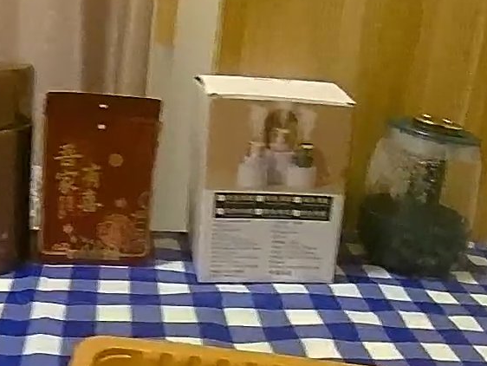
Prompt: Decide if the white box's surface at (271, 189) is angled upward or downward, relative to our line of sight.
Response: down

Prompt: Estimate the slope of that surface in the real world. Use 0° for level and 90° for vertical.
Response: 89°

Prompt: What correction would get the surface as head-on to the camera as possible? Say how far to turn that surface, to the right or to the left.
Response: turn it 11° left

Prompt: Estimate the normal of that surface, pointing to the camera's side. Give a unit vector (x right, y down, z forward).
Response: [0.15, 0.25, -0.96]

